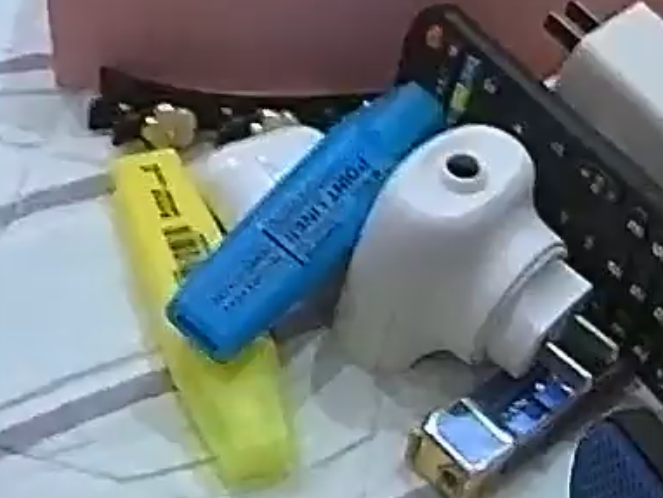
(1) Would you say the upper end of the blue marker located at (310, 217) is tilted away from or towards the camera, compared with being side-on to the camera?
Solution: away from the camera
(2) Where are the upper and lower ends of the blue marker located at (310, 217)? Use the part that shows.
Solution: (423, 85) and (194, 348)
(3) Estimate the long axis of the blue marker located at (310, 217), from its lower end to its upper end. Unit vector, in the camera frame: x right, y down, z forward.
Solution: (0.53, -0.64, 0.56)
